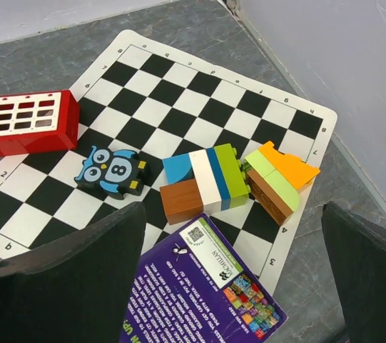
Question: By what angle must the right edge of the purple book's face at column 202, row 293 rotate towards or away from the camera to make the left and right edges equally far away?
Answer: turn it 3° away from the camera

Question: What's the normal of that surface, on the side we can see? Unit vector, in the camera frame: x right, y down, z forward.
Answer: x=-0.07, y=-0.48, z=-0.87

